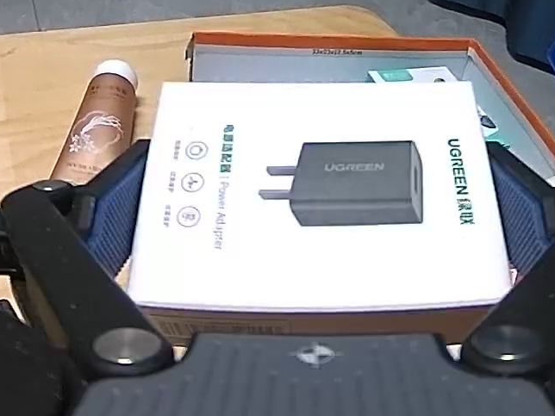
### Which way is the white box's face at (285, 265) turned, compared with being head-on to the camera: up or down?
up

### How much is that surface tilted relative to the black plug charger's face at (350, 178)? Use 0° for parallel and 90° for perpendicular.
6 degrees

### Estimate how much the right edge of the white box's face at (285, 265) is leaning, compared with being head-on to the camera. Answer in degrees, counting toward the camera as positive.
4

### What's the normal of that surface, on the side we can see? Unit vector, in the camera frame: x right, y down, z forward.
[-0.07, -0.54, -0.84]

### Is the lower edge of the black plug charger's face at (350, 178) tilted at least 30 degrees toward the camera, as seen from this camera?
yes

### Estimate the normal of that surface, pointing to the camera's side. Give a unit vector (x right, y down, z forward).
[-0.12, -0.62, -0.78]

